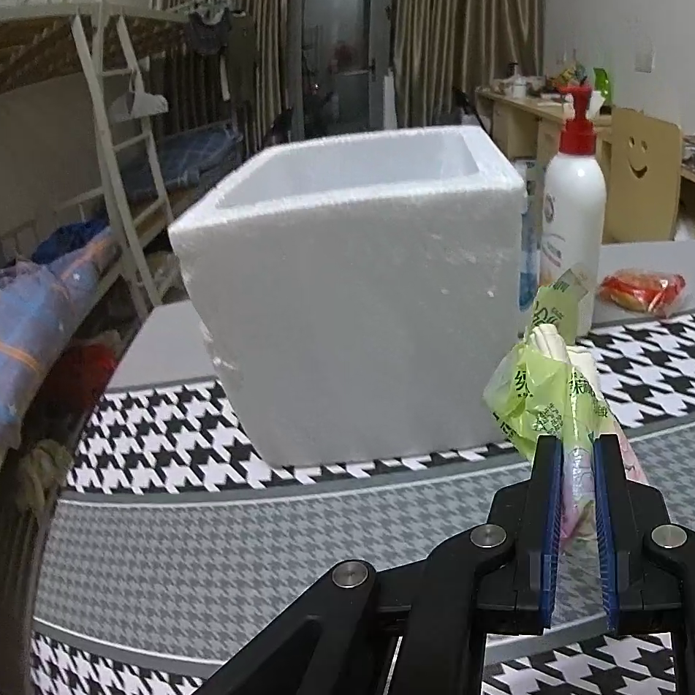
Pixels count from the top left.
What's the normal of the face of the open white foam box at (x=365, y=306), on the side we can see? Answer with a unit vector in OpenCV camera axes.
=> (-0.09, 0.59, -0.80)
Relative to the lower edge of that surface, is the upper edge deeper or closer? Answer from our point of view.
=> closer
